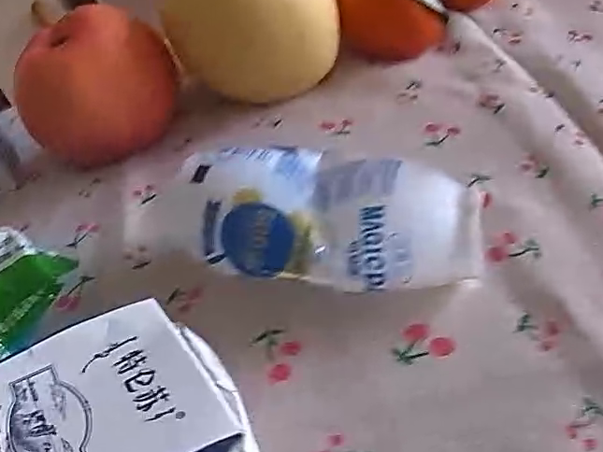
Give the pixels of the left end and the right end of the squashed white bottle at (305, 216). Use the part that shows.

(122, 209) and (484, 239)

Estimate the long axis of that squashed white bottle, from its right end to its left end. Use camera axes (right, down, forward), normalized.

[-0.97, -0.05, 0.25]

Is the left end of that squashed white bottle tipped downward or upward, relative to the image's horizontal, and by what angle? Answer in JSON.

{"direction": "up", "degrees": 5}

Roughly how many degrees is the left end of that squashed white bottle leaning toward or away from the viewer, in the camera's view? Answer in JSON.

{"direction": "away", "degrees": 15}

